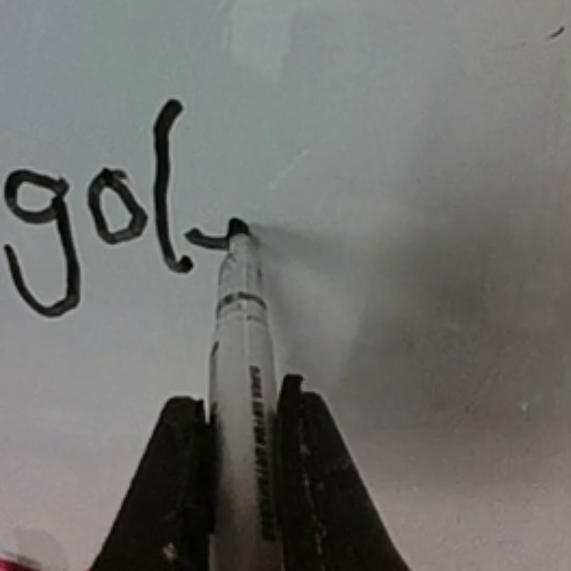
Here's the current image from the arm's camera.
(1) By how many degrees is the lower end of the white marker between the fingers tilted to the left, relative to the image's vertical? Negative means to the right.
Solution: -1
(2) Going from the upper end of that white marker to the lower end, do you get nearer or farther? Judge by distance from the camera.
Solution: nearer
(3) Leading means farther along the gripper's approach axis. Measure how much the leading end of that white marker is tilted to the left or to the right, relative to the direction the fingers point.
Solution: to the left by 1 degree
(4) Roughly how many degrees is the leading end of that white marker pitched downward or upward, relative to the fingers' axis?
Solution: downward by 14 degrees
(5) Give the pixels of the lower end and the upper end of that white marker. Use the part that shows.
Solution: 248,570 and 239,221
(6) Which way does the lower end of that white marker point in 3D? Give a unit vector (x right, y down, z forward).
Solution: [0.07, 0.50, -0.87]
